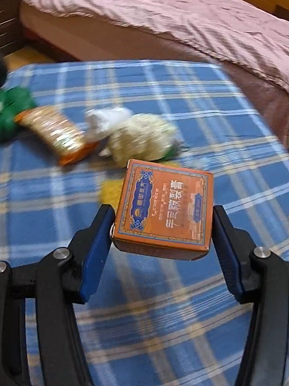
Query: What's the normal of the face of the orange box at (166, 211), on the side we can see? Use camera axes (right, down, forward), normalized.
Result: [0.03, -0.37, -0.93]
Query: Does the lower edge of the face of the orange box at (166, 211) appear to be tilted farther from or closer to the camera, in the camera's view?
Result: Closer.
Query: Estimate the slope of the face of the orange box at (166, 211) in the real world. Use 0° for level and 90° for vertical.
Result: 10°.
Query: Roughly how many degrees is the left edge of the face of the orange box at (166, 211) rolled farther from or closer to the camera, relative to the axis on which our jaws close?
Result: Closer by 6°.
